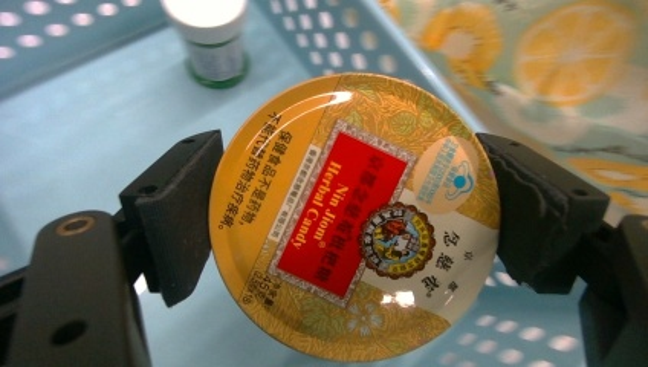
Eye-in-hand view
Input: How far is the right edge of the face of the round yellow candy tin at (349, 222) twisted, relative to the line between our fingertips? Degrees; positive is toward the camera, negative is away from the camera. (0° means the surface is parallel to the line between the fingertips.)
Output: 1
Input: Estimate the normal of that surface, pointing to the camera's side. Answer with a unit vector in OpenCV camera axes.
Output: [-0.01, 0.04, -1.00]
